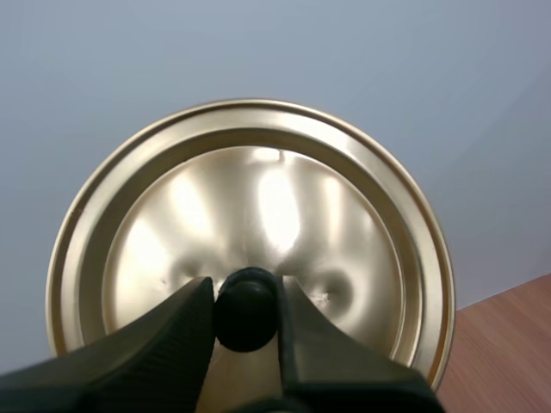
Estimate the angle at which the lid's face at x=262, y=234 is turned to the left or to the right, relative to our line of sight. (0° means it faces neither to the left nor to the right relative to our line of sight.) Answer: to the left by 4 deg
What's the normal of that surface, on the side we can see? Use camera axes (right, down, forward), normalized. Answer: [-0.02, -0.12, -0.99]
